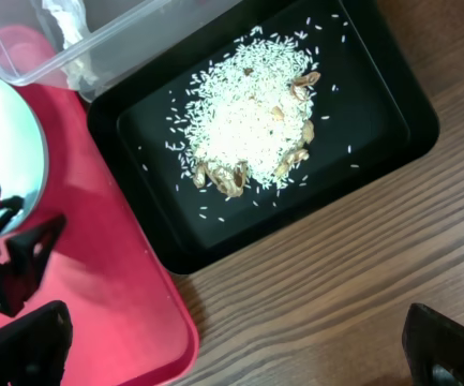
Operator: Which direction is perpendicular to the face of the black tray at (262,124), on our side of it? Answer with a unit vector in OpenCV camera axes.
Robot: (-0.17, 0.10, -0.98)
